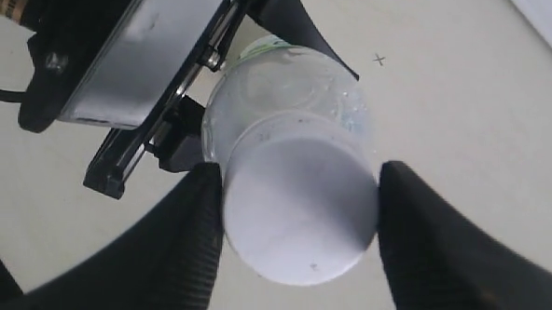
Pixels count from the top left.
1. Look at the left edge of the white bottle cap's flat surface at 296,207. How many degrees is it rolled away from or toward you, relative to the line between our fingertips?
1° toward me.
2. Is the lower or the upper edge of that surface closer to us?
The upper edge.
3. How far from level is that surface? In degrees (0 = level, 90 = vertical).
6°.
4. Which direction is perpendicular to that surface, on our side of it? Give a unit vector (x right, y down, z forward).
(-0.01, 0.23, -0.97)
